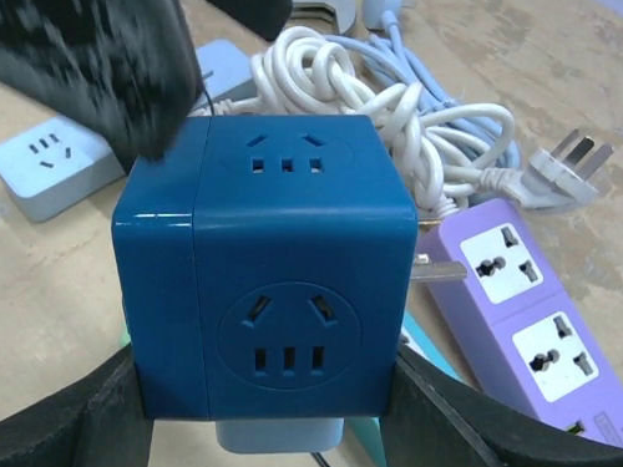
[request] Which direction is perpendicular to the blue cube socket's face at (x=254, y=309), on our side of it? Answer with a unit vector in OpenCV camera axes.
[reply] (0.09, 0.45, -0.89)
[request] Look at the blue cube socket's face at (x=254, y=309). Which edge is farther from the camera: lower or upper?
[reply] The lower edge
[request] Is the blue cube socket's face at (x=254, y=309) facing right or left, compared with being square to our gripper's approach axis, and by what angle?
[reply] Right by 2 degrees
